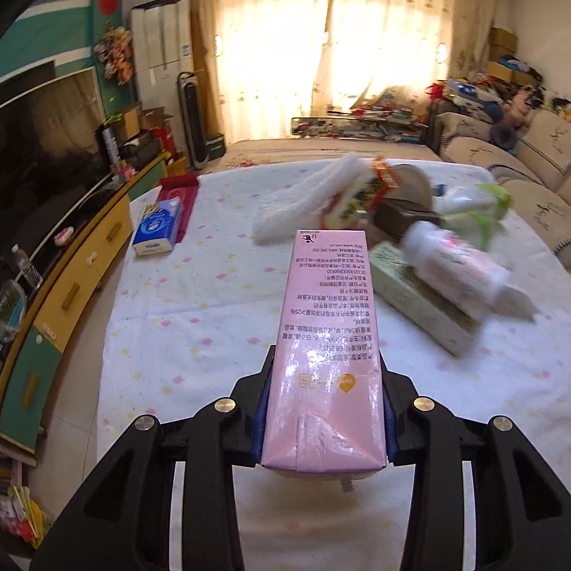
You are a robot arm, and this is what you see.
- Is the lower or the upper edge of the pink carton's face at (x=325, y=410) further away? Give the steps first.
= Normal (right, down, forward): x=-0.10, y=-0.76, z=-0.64
Result: Upper
